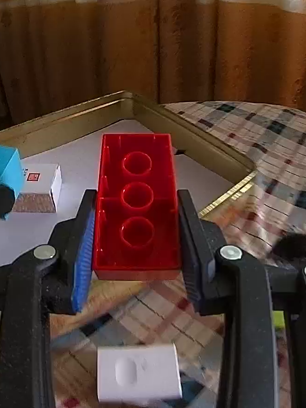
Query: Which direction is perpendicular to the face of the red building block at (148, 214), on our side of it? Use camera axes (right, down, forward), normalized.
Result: (-0.06, -0.40, -0.92)
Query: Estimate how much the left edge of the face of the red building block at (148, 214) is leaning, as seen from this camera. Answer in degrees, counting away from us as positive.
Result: 4
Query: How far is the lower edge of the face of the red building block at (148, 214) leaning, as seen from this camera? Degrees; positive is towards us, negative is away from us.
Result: 21
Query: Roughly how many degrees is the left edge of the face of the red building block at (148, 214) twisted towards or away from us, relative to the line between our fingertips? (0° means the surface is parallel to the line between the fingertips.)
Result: Away from us by 7°.
